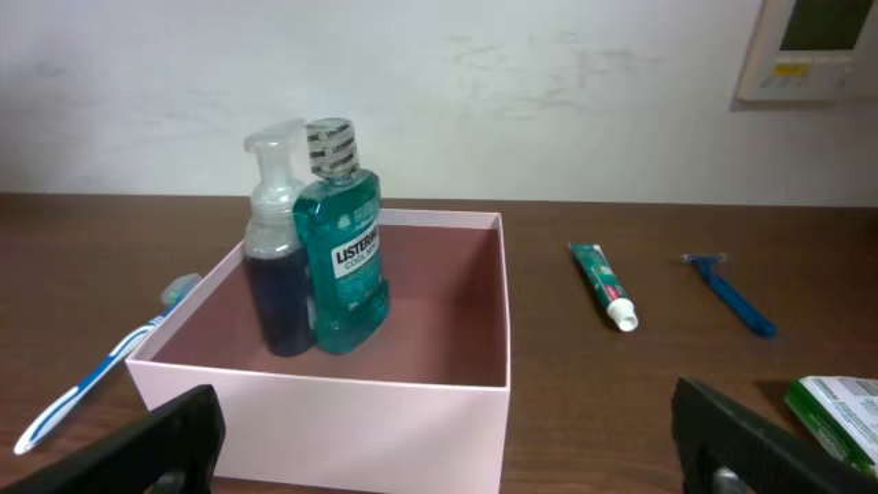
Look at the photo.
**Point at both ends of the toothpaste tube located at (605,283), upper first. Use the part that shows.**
(580,238) and (631,330)

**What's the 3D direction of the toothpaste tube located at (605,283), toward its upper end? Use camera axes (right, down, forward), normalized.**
(0.03, -0.46, 0.89)

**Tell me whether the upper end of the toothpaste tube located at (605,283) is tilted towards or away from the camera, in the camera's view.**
Away from the camera

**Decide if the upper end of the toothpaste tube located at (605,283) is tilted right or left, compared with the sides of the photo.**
Left

